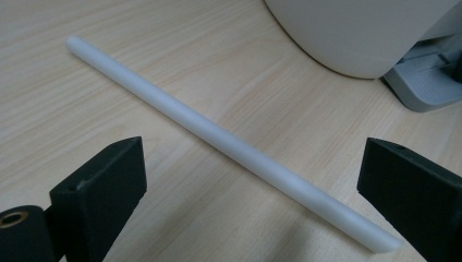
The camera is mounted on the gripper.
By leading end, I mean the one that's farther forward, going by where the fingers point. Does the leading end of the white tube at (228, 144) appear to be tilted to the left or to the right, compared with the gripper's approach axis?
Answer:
Left.
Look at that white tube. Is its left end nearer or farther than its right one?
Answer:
Farther.
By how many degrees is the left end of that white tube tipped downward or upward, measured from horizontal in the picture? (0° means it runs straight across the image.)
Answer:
33° up.
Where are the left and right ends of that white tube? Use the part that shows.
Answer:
(66, 40) and (396, 251)
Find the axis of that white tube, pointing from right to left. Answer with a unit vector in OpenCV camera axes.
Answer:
[-0.83, -0.51, 0.24]
